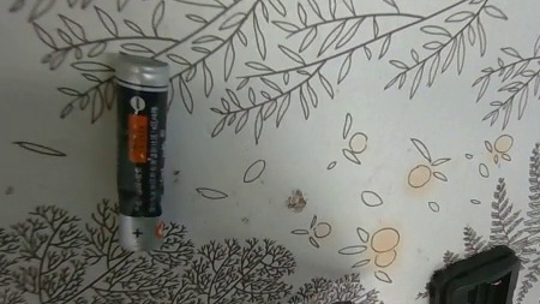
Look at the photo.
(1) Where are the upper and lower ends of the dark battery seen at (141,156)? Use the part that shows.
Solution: (141,57) and (141,250)
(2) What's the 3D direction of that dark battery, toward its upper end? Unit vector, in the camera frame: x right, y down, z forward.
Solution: x=0.14, y=-0.94, z=-0.32
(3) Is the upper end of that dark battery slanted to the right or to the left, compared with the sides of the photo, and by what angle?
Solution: 0 deg.
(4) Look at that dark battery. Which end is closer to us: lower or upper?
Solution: The upper end.
